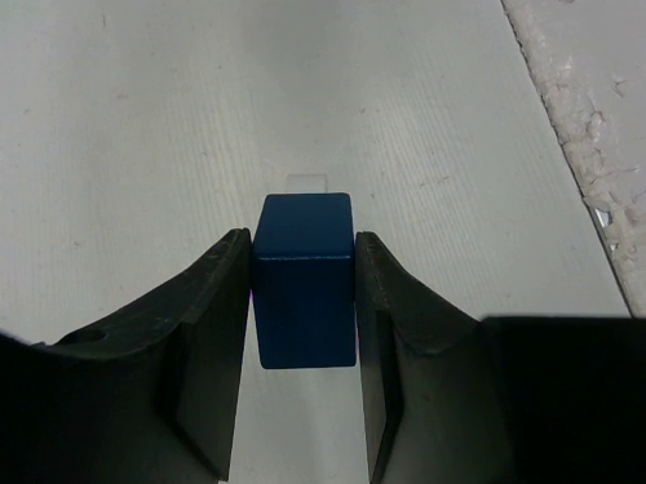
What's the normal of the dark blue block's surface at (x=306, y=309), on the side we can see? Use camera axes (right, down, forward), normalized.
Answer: (-0.03, 0.49, -0.87)
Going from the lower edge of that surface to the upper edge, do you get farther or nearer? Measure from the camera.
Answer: Nearer.
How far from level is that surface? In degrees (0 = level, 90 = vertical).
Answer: 40 degrees.
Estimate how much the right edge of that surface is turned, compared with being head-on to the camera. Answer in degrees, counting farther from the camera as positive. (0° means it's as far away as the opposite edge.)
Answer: -4
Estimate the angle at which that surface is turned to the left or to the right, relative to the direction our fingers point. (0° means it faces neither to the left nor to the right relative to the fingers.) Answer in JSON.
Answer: {"direction": "left", "degrees": 2}
